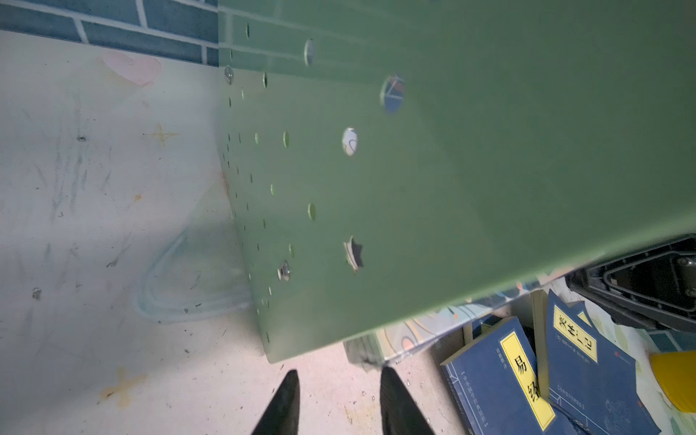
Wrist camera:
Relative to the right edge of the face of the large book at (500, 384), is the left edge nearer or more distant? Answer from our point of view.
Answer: nearer
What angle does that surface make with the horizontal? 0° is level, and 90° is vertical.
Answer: 6 deg
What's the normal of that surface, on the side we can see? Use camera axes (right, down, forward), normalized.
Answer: (0.38, -0.43, -0.82)
